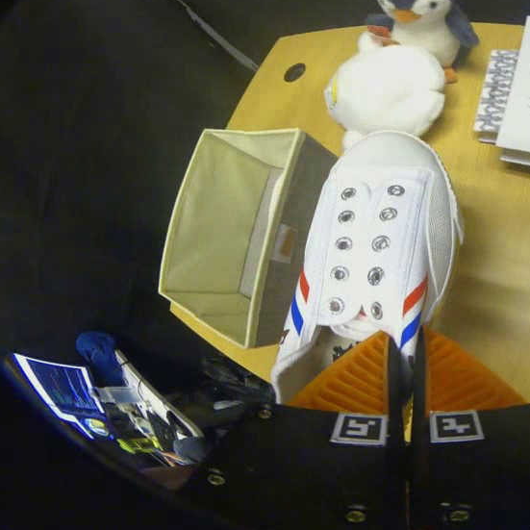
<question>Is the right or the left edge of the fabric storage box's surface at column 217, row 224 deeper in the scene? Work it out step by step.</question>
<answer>Normal (right, down, forward): x=0.70, y=0.24, z=-0.67
Result: the right edge</answer>
